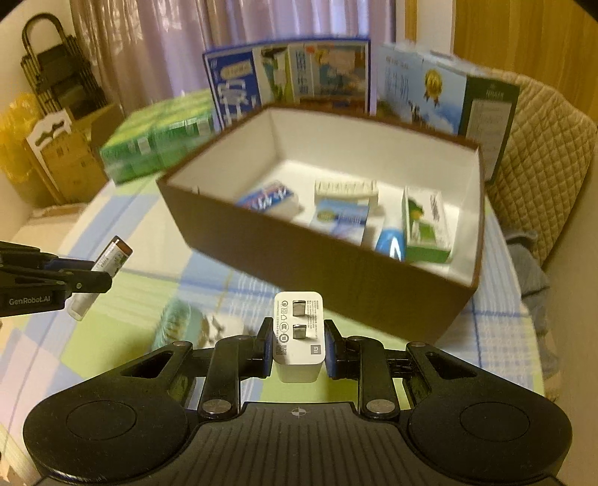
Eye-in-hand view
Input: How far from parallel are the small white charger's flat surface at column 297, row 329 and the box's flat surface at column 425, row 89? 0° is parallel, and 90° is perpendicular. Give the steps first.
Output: Normal (right, down, forward): [-0.01, -0.60, -0.80]
Other normal: [-0.97, 0.23, -0.08]
Result: 86 degrees
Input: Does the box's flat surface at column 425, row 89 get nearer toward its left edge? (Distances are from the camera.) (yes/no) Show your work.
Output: Normal (right, down, forward): [-0.97, 0.23, -0.08]
Result: no
